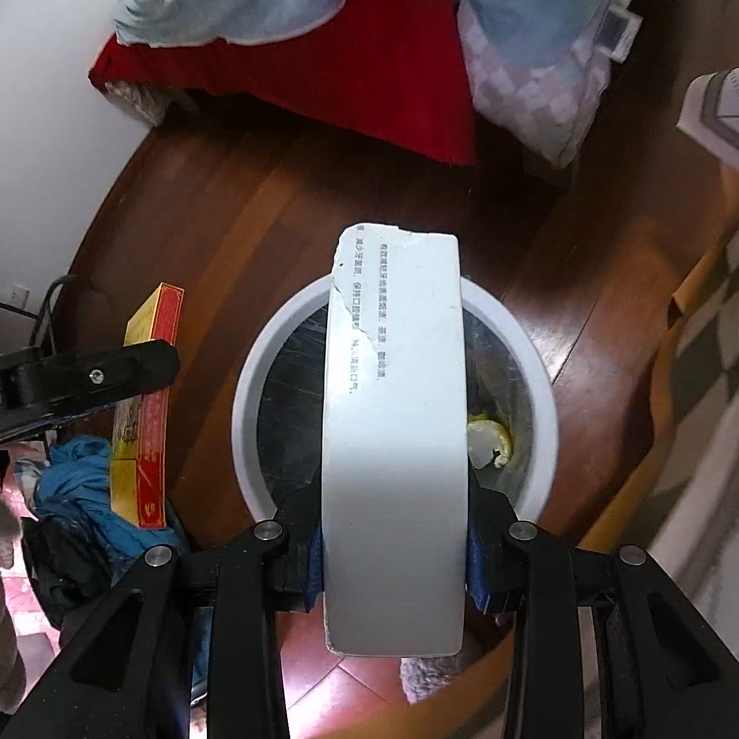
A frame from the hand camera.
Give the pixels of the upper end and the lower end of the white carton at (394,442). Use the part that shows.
(394,223) and (394,657)

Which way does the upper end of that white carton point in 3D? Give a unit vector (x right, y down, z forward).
x=0.02, y=-0.98, z=0.22

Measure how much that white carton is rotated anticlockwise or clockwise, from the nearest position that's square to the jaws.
0°.

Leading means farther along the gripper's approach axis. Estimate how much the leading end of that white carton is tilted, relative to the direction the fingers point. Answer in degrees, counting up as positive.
62

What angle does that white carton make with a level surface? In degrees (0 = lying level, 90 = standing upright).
3°.

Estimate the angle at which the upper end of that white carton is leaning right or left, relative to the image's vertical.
0°.

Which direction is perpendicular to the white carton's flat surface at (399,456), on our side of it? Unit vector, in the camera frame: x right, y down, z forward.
x=-0.05, y=-0.22, z=-0.97

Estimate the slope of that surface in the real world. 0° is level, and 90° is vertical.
21°.

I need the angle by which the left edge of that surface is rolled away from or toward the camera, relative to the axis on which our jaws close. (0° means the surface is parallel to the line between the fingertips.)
0°.

